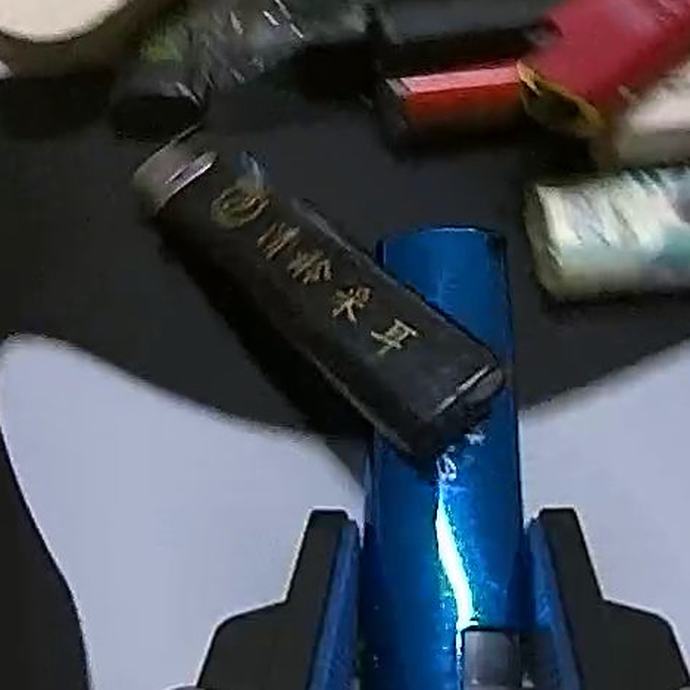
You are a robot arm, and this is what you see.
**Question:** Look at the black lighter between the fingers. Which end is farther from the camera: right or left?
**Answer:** Left.

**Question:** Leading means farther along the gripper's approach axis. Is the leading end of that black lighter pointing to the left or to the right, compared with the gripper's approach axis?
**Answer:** Left.

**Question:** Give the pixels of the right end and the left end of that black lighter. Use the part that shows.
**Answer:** (474, 432) and (155, 149)

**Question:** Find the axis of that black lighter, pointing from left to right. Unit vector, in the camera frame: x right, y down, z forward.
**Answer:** (0.63, 0.57, -0.53)

